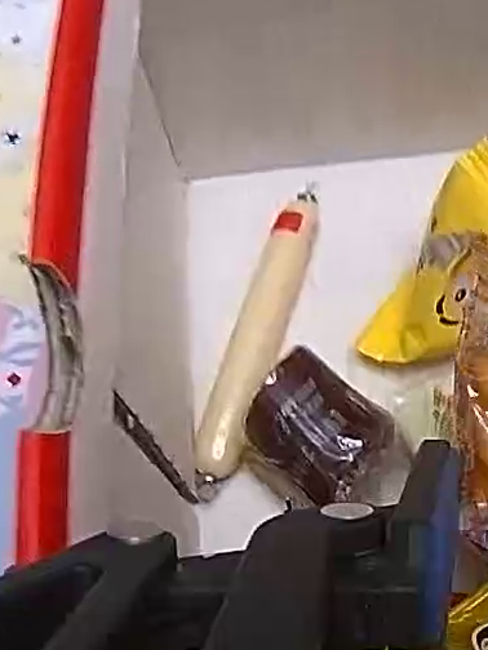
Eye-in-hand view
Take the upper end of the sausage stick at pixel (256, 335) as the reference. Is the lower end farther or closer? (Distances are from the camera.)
closer
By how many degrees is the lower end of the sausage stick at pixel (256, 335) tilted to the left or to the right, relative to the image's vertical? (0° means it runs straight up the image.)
21° left
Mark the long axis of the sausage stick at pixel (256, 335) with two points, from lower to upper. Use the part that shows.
(203, 475) and (312, 196)
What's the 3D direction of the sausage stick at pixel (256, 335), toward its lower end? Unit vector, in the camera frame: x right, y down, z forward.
x=-0.36, y=0.88, z=-0.31
